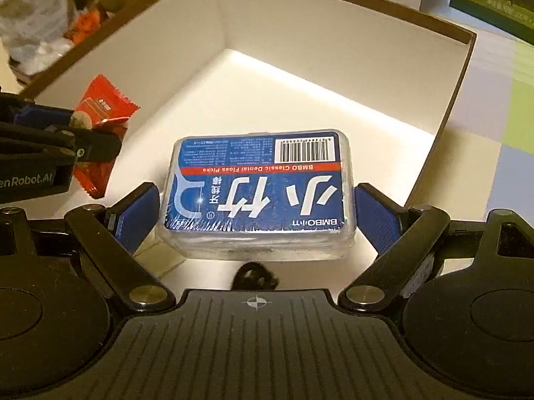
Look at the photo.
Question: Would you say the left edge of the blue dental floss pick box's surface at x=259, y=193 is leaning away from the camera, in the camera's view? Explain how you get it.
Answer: Normal (right, down, forward): [-0.14, -0.40, -0.91]
Result: Yes.

